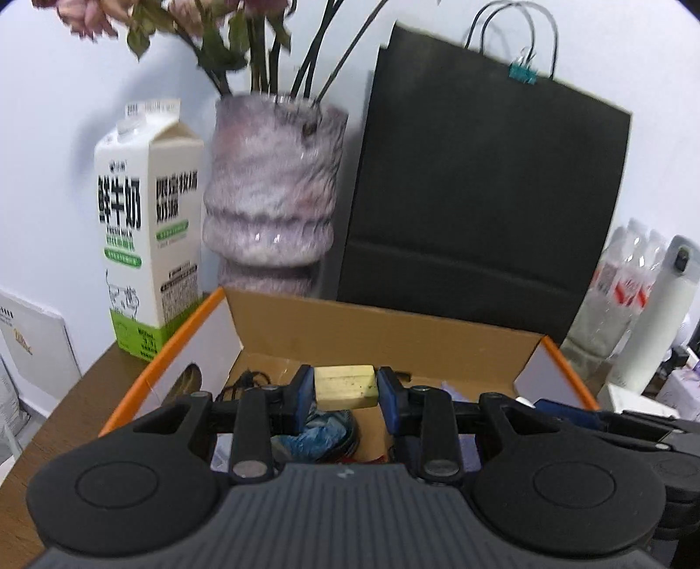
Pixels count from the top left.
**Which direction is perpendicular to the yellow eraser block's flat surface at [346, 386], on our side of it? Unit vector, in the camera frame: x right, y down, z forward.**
[-0.05, -0.83, -0.56]

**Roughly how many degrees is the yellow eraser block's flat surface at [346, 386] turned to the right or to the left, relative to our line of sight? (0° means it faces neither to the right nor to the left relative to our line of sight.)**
To the left by 4 degrees.

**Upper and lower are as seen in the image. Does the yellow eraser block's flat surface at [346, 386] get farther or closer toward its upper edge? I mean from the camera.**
Farther.

